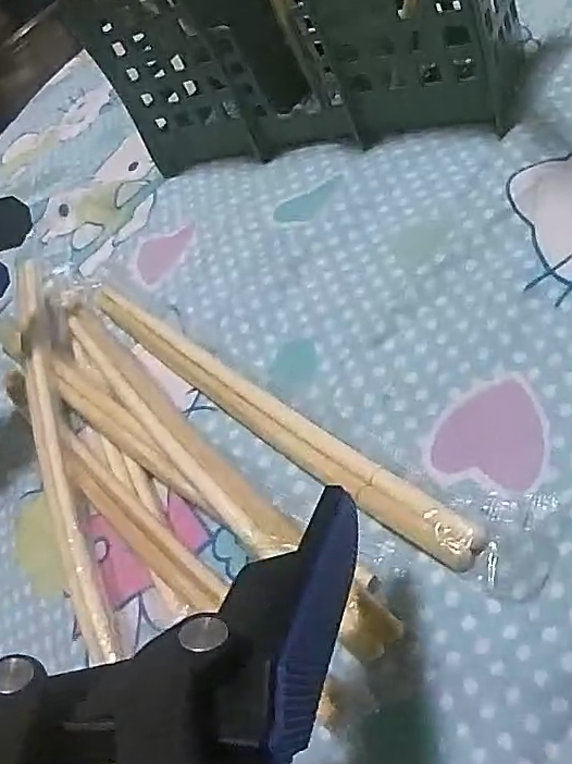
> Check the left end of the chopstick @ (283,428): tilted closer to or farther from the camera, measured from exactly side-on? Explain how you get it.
Ends: left (98,292); right (479,553)
Axis, right to left (right, down, forward): x=-0.61, y=-0.37, z=0.70
Result: farther
